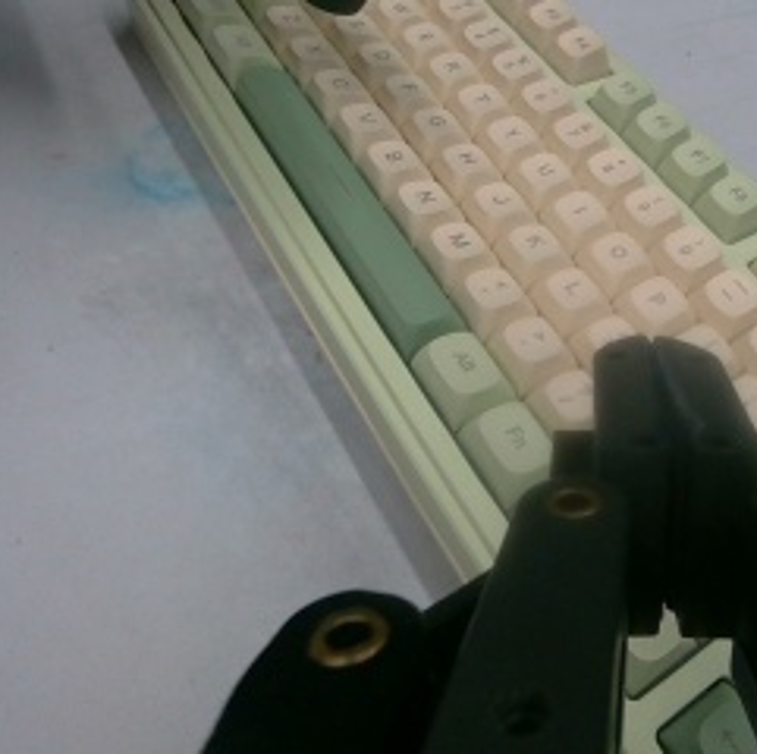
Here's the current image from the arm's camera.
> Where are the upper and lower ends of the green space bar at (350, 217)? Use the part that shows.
(248, 69) and (438, 344)
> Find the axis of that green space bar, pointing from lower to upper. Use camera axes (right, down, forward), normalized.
(-0.44, -0.73, 0.52)
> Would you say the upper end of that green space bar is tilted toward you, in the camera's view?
no
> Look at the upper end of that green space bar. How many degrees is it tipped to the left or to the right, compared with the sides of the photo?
35 degrees to the left
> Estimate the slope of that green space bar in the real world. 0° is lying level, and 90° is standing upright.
0 degrees
